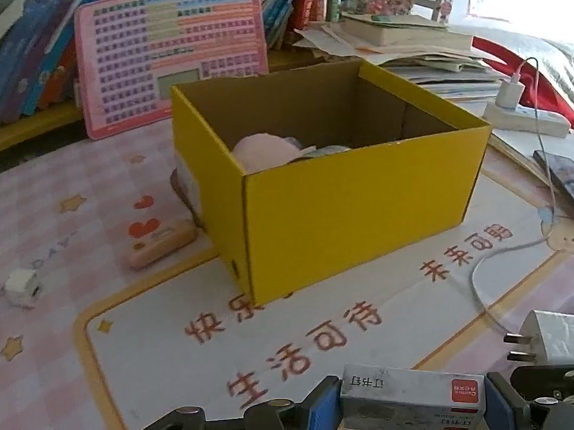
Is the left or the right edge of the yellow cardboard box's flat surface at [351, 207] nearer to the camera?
left
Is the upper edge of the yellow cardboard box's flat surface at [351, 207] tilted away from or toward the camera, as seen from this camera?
toward
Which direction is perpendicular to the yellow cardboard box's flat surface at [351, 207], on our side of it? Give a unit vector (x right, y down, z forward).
x=0.45, y=0.53, z=-0.72
